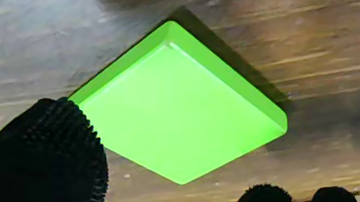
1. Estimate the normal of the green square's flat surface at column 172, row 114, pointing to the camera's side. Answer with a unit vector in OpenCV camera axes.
[-0.09, 0.75, -0.65]
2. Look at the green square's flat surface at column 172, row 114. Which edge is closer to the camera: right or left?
The right edge
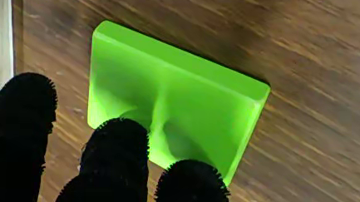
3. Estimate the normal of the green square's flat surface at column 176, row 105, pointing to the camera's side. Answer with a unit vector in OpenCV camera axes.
[-0.41, 0.63, -0.65]
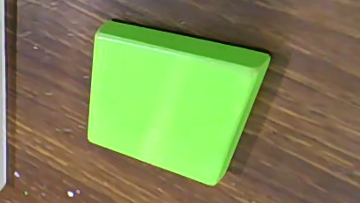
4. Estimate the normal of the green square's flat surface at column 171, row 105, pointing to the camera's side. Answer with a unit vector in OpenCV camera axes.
[-0.41, 0.55, -0.73]
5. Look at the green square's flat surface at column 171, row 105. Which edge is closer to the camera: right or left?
The right edge
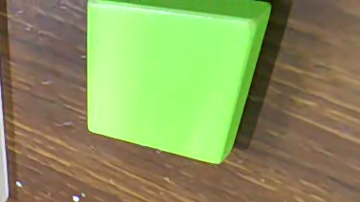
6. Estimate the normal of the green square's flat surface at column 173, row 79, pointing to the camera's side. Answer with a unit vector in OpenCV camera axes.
[-0.43, 0.54, -0.72]
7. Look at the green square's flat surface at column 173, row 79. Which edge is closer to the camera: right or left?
The right edge
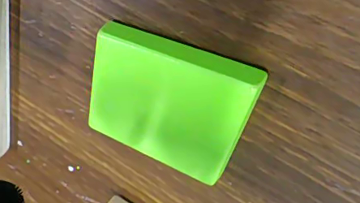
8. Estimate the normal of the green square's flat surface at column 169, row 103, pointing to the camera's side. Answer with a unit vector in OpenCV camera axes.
[-0.41, 0.59, -0.70]
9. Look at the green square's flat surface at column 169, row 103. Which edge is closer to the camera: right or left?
The right edge
